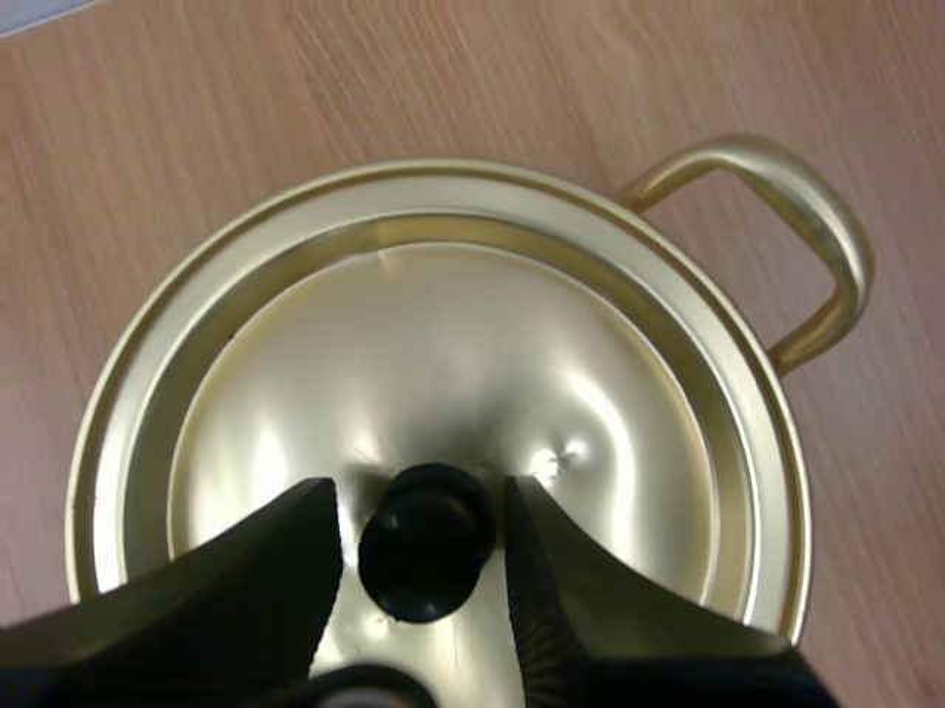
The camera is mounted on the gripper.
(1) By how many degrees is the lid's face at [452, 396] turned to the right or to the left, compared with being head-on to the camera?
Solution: Left by 6 deg.
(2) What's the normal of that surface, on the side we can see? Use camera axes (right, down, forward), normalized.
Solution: [-0.07, 0.00, -1.00]
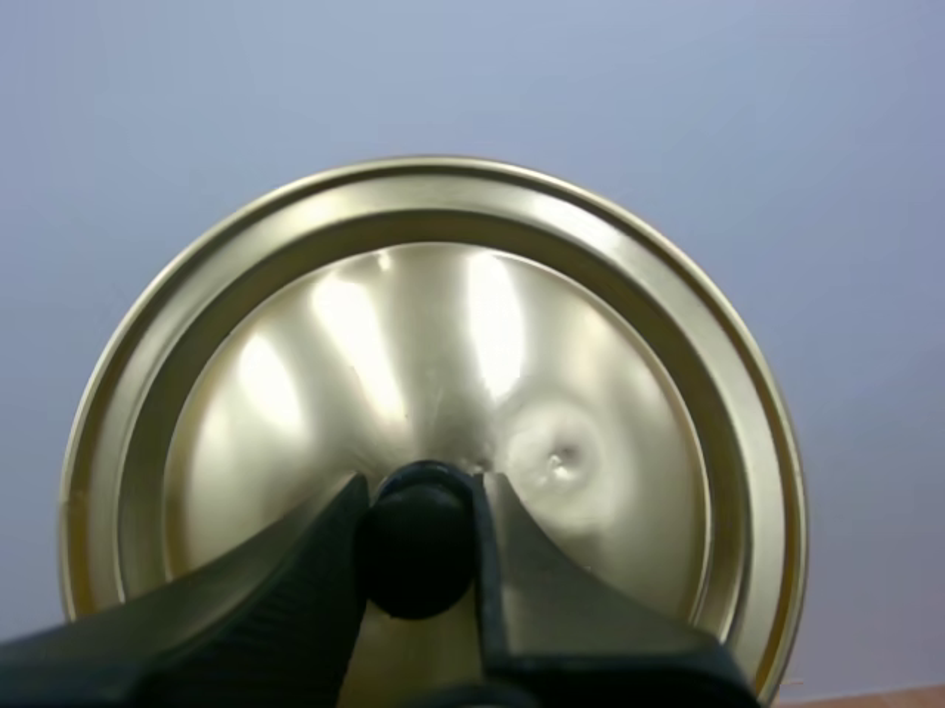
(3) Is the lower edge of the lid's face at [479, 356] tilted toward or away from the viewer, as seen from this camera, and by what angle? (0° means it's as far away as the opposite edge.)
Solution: Toward by 7 deg.
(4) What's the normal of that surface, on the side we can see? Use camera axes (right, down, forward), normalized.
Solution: [-0.03, -0.13, -0.99]
